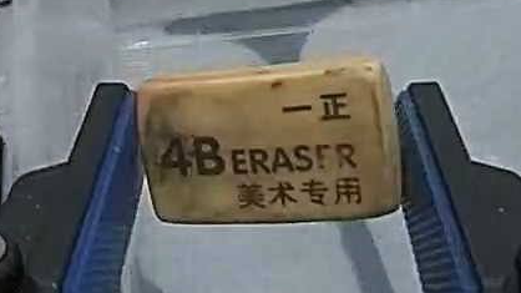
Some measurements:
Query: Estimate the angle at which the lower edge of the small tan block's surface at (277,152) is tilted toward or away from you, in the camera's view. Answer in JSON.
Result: {"direction": "away", "degrees": 19}
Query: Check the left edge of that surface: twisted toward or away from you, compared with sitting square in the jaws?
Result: away
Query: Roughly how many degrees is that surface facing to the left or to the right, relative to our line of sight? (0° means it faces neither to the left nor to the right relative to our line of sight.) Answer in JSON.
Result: {"direction": "left", "degrees": 20}
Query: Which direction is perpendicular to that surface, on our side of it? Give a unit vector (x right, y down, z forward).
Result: (-0.34, 0.29, -0.89)
